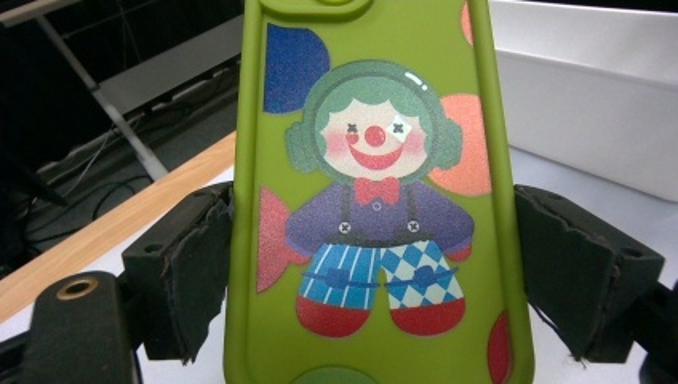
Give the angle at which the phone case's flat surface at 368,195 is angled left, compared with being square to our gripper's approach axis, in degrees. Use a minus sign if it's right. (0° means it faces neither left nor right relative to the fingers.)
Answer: -1
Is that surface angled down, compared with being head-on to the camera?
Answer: No.
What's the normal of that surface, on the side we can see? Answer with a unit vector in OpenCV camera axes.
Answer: x=0.01, y=-0.22, z=-0.97
